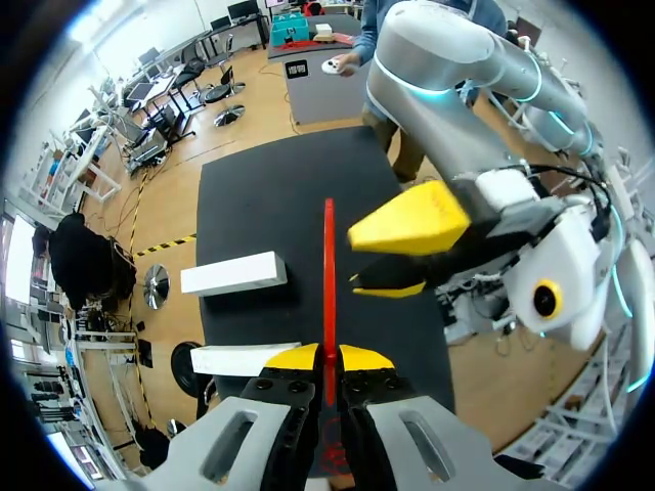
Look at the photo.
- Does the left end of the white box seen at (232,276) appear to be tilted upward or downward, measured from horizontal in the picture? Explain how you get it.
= Ends: left (180,285); right (284,267)
Result: Down
